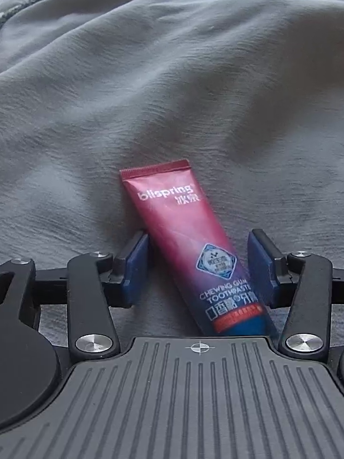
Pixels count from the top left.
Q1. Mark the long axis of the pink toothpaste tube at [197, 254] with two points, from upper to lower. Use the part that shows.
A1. [146, 156] and [250, 348]

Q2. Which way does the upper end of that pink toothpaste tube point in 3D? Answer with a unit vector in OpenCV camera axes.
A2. x=-0.39, y=-0.77, z=0.51

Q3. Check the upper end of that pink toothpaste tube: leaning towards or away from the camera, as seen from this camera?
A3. away from the camera

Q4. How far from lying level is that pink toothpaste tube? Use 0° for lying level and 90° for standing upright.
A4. 0 degrees

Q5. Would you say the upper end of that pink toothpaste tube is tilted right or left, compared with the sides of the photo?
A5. left

